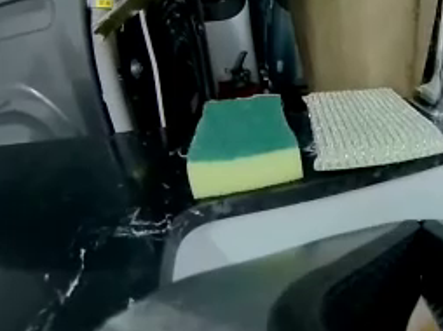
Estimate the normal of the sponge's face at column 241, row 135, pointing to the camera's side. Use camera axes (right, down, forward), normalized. x=-0.22, y=-0.81, z=-0.54
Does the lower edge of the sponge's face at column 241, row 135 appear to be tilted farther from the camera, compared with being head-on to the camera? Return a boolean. False
